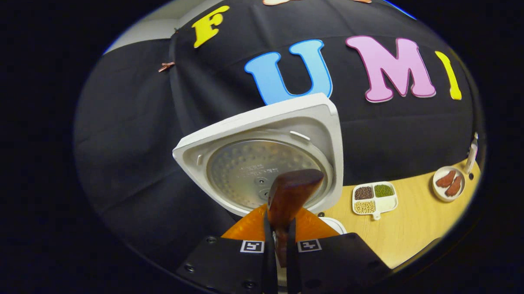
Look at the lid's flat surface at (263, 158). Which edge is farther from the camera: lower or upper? Lower.
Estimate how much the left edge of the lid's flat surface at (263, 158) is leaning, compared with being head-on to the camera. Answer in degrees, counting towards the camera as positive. -14
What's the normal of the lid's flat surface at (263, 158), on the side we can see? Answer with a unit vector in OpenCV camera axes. (-0.20, 0.50, -0.84)
